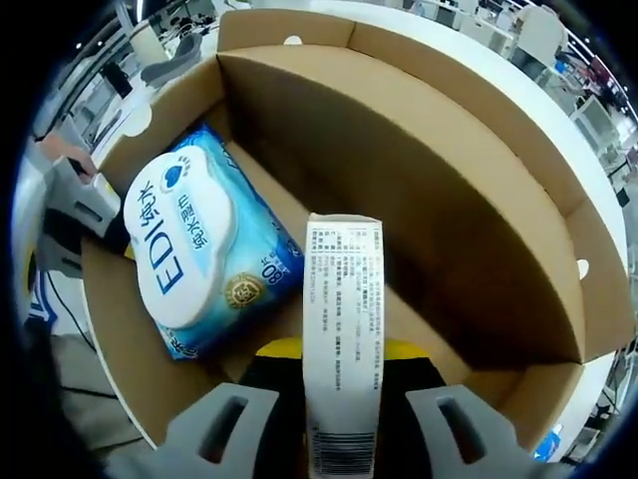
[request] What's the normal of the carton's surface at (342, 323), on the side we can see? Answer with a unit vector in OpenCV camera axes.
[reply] [-0.07, -0.28, -0.96]
